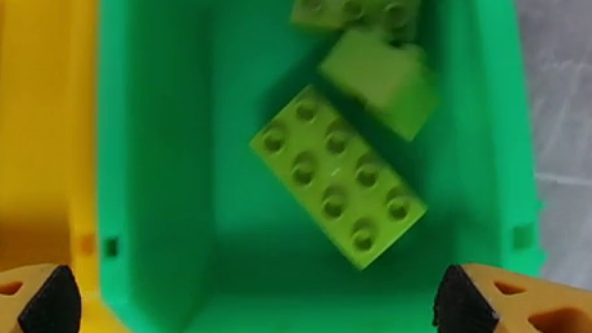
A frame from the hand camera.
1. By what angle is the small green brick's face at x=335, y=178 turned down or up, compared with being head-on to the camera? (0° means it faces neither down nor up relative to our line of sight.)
down by 1°
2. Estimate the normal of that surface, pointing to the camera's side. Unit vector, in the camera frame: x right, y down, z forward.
[-0.20, 0.00, -0.98]
